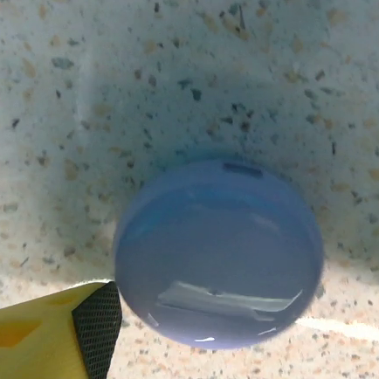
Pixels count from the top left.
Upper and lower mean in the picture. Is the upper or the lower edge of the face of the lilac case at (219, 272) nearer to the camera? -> upper
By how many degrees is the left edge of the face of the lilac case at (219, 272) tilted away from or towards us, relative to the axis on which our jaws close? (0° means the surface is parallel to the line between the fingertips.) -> away by 1°
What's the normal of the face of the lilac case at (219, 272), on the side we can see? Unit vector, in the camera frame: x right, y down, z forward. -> (-0.17, 0.43, -0.89)
